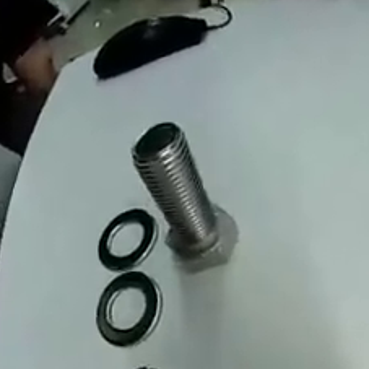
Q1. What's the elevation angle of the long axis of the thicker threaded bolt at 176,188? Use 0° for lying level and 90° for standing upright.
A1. 87 deg

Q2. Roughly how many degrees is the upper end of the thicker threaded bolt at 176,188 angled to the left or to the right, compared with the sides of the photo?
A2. left by 25 deg

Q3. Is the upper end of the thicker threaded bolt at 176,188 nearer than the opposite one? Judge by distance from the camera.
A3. yes

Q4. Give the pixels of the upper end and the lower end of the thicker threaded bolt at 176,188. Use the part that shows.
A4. 149,128 and 205,247

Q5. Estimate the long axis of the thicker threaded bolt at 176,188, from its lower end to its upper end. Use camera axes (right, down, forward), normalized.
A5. (-0.32, -0.68, -0.66)

